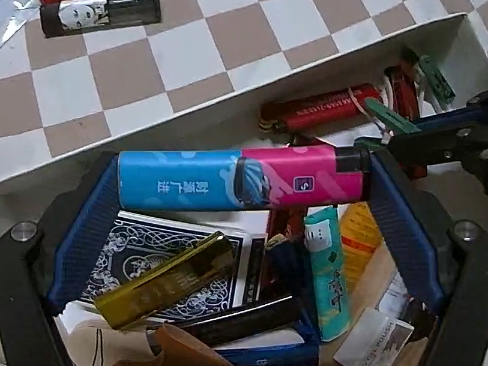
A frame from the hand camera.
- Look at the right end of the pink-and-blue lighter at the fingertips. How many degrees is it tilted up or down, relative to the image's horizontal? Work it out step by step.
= Ends: right x=370, y=171; left x=118, y=181
Result: up by 2 degrees
